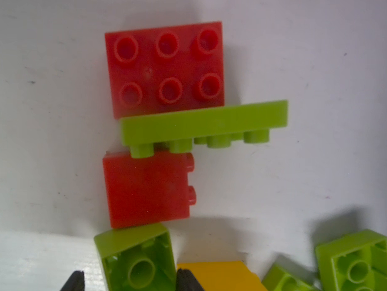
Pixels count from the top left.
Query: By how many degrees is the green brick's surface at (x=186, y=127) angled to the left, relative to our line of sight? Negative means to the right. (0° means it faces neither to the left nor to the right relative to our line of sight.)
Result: -16
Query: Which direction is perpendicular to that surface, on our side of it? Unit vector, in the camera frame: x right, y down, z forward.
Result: (0.31, 0.08, -0.95)
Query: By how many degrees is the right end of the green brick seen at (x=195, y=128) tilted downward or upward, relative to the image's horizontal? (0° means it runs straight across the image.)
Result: 7° upward
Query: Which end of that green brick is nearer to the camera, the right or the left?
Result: the left end
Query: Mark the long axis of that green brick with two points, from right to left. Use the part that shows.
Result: (x=288, y=117) and (x=121, y=137)
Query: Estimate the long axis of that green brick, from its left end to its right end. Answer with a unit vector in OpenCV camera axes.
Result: (0.94, -0.10, 0.32)
